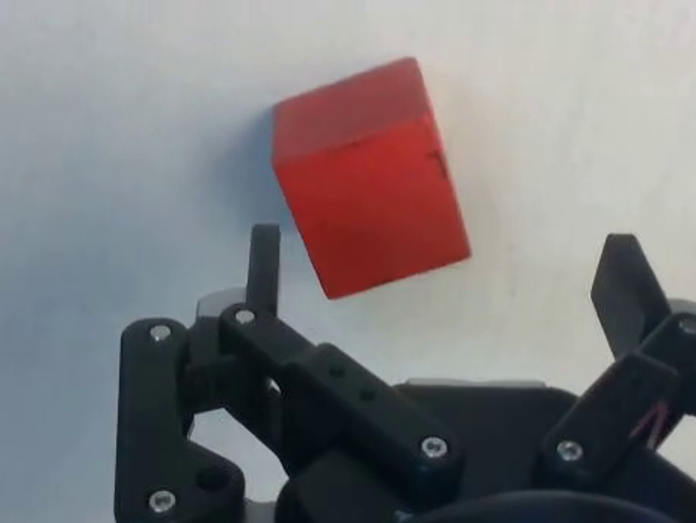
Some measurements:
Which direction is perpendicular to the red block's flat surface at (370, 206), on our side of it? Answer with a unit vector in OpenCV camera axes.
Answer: (0.03, 0.52, -0.86)
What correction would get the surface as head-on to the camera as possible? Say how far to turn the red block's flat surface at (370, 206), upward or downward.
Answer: Turn it upward by 28 deg
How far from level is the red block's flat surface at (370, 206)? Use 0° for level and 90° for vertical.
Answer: 3 deg
